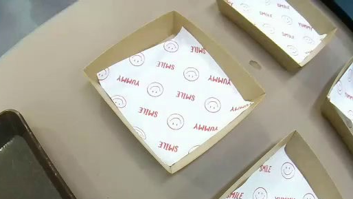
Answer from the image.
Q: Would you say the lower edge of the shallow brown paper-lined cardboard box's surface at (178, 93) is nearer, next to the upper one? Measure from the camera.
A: yep
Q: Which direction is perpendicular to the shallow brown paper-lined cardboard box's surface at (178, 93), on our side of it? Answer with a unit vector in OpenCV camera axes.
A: (0.07, -0.42, -0.91)
